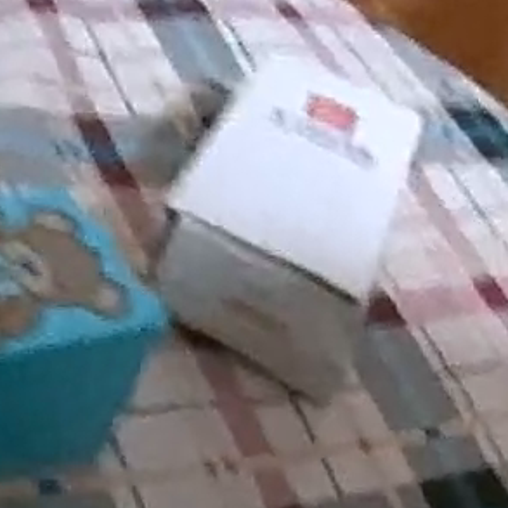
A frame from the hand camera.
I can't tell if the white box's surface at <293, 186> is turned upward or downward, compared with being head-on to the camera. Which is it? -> upward
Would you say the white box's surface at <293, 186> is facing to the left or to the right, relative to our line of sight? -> to the right
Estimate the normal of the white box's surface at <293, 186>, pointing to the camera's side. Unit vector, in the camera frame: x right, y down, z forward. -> (0.33, -0.72, -0.61)
